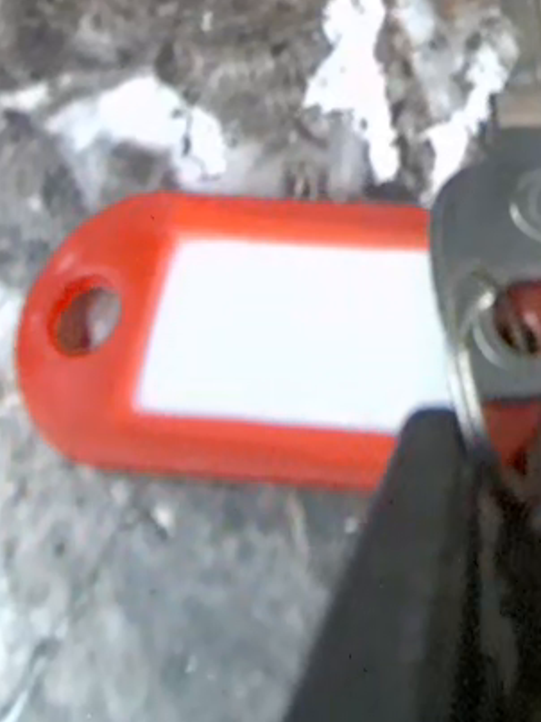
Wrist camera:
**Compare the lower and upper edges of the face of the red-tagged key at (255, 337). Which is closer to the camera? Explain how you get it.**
Normal (right, down, forward): [-0.28, -0.27, -0.92]
Result: Lower

